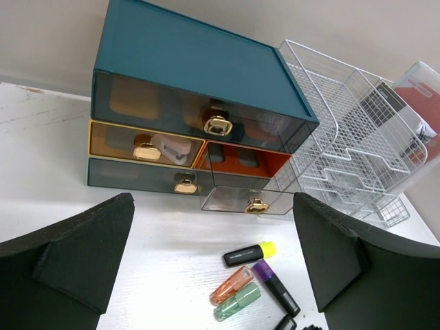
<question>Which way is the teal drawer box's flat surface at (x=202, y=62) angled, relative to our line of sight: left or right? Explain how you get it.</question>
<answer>Normal (right, down, forward): x=0.38, y=-0.62, z=-0.69
Result: Right</answer>
